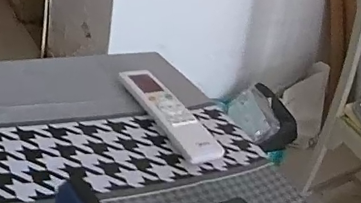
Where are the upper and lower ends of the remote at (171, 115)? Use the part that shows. (124, 68) and (215, 164)
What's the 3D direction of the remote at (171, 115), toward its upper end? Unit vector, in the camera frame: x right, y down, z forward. [-0.56, -0.49, 0.66]
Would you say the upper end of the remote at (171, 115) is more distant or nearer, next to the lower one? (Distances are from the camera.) More distant
